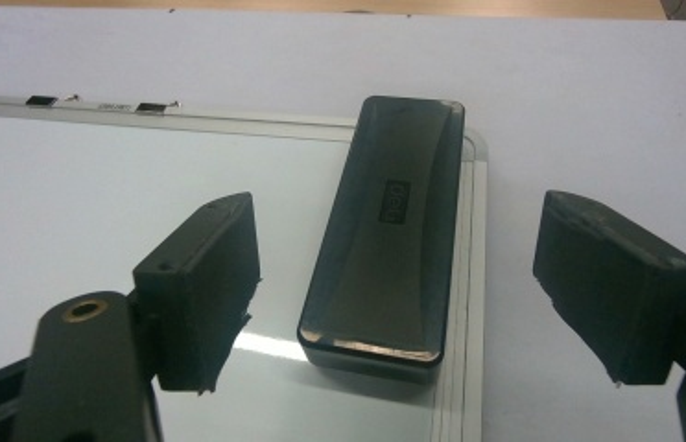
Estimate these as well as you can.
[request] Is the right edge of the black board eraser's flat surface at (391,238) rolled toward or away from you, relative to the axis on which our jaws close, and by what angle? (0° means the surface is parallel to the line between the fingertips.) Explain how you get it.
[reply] Normal (right, down, forward): (-0.12, -0.54, -0.83)
Line between the fingertips: (1.00, 0.01, -0.06)
Result: 4 degrees toward
